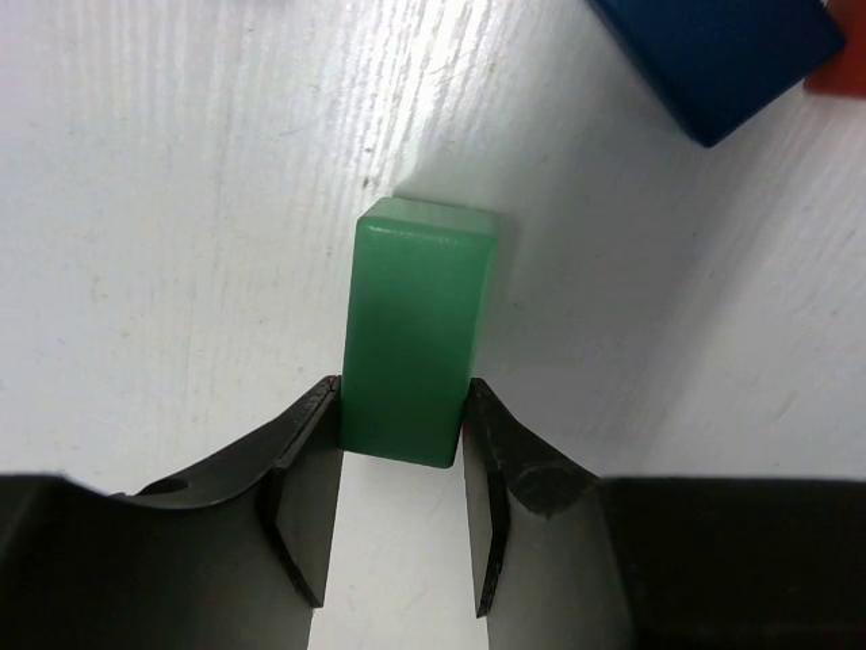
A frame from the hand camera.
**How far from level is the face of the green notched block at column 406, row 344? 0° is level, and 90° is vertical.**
6°

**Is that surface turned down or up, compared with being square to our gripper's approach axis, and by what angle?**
28° up

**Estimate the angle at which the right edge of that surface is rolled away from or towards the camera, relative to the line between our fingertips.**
5° towards

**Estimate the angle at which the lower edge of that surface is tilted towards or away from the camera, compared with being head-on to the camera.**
24° away

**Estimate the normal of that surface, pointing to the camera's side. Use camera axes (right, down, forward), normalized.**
[-0.08, 0.37, -0.93]

